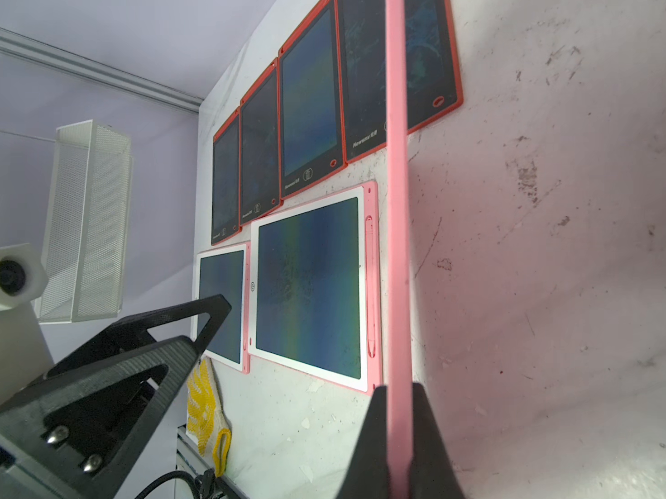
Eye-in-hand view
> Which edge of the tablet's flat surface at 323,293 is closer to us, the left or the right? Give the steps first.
Normal (right, down, forward): (-0.81, -0.04, -0.59)
Result: the right edge
